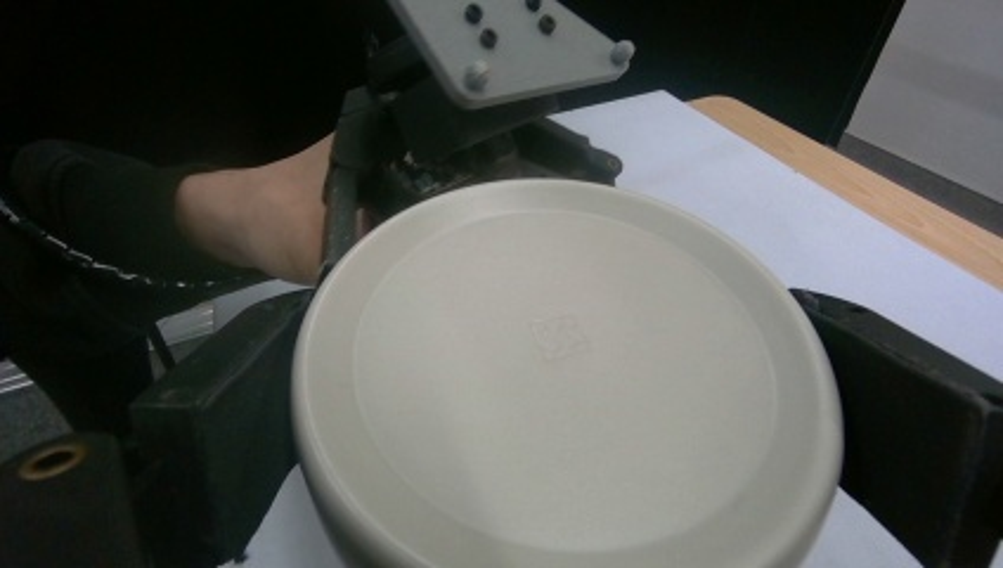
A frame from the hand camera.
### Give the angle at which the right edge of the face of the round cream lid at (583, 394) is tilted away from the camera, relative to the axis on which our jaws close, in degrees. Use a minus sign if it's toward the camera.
1

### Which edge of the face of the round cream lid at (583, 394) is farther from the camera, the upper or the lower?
The upper edge.

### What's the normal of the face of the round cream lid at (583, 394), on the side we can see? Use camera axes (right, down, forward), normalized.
x=0.03, y=-0.65, z=-0.76

